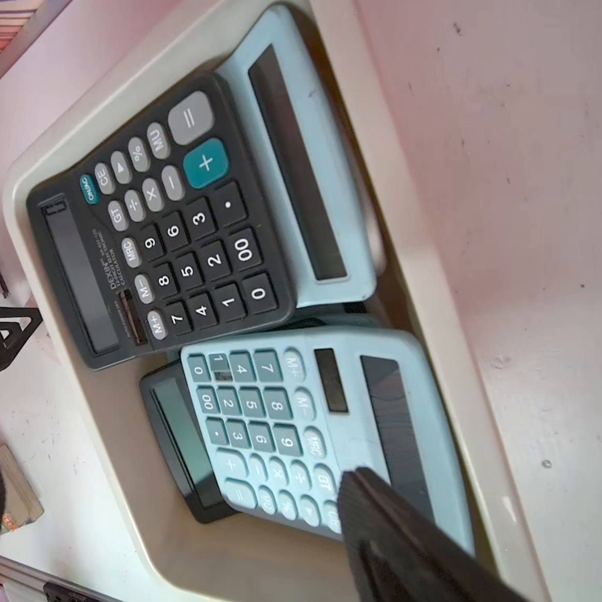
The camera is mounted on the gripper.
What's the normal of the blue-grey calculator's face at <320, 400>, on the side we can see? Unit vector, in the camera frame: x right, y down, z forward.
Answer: (-0.35, 0.26, -0.90)
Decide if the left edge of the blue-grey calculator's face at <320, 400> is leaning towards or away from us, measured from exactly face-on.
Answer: away
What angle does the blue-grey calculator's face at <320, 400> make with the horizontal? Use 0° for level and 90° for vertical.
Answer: 9°
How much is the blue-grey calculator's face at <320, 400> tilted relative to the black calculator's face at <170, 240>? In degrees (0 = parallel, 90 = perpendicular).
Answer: 12°
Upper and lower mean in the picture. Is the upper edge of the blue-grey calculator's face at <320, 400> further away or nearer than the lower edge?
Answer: nearer
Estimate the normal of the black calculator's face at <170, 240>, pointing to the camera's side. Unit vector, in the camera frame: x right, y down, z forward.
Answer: (-0.16, 0.26, -0.95)
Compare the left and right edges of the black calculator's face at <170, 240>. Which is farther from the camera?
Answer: left
